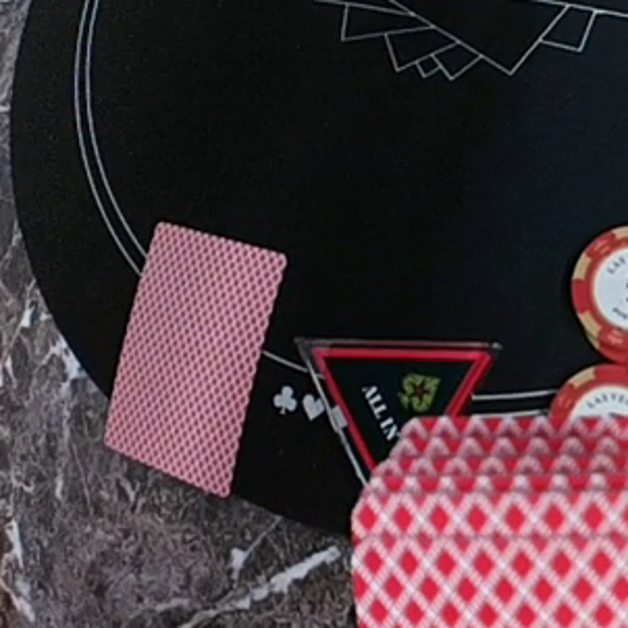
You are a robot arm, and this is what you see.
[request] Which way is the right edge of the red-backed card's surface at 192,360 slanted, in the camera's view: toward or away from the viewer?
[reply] toward
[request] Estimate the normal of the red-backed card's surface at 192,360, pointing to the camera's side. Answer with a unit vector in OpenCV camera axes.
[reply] [-0.42, -0.14, -0.90]
